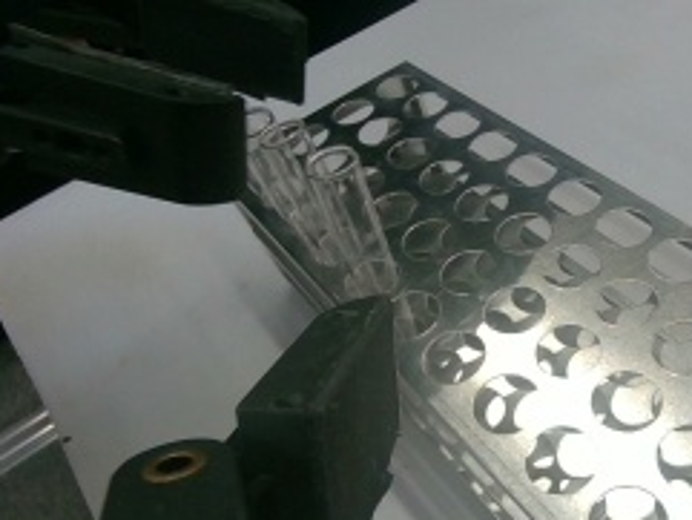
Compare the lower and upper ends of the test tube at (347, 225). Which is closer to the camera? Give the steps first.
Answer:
Ends: upper (322, 149); lower (372, 297)
Axis, lower to upper (right, down, forward): x=-0.20, y=-0.68, z=0.70
Result: the lower end
